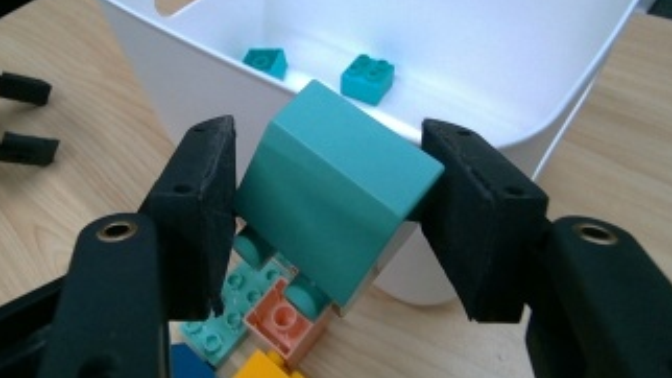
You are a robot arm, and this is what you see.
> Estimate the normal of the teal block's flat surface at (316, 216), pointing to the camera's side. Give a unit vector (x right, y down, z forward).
(-0.41, 0.31, -0.86)
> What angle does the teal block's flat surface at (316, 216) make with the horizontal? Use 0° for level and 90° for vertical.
57°
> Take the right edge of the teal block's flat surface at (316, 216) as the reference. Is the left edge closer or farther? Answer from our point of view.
farther
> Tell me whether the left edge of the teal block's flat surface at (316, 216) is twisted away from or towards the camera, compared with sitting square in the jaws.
away
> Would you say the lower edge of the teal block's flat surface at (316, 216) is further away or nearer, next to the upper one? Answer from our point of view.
further away
